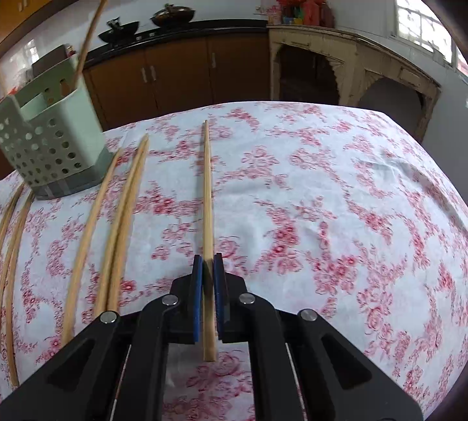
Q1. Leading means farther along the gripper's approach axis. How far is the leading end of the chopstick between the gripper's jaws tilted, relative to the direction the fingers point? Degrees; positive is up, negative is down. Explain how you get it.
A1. Ends: upper [206, 120]; lower [209, 361]
Axis, lower to upper (right, down, forward): [-0.09, -0.77, 0.63]
Fingers: [-0.12, -0.26, 0.96]
Result: 36

